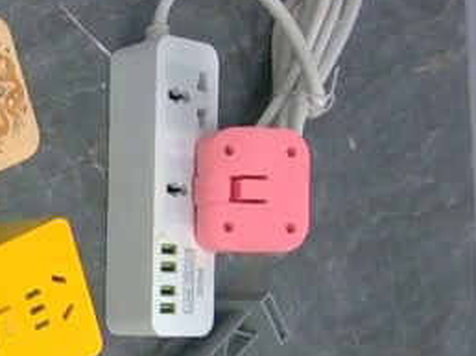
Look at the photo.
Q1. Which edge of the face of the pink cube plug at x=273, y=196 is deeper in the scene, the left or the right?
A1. the right edge

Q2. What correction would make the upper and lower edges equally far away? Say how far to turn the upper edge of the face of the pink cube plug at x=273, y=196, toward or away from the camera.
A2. turn it toward the camera by 8 degrees

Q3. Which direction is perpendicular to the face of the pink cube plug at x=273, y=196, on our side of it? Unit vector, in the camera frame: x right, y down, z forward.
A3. x=0.56, y=-0.13, z=-0.82

